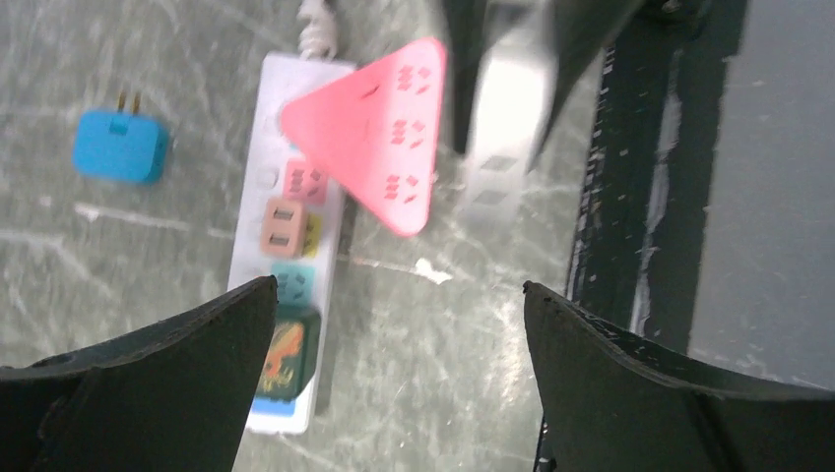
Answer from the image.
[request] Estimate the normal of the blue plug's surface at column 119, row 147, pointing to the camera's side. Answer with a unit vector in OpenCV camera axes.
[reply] (0.08, -0.06, -1.00)
